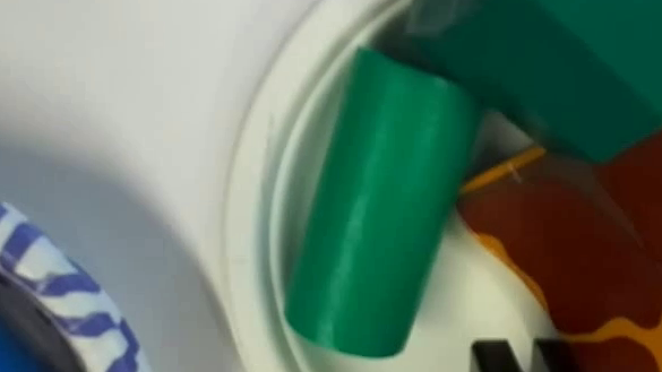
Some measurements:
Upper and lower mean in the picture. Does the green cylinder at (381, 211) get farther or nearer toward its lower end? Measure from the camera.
Farther.
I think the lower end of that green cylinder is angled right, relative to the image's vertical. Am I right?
No.
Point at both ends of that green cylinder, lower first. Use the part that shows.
(337, 350) and (428, 67)
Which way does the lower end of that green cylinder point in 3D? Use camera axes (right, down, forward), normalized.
x=-0.28, y=0.93, z=0.22
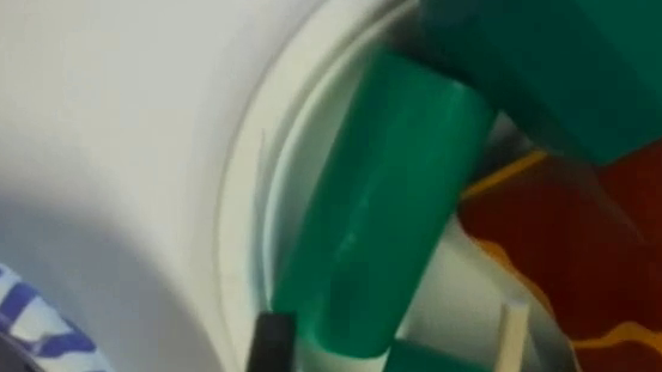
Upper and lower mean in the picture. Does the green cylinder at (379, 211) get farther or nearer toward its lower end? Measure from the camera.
Farther.
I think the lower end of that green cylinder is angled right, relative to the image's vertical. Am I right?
No.
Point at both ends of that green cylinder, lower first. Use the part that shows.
(317, 346) and (442, 73)
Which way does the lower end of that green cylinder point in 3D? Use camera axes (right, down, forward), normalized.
x=-0.40, y=0.90, z=0.16
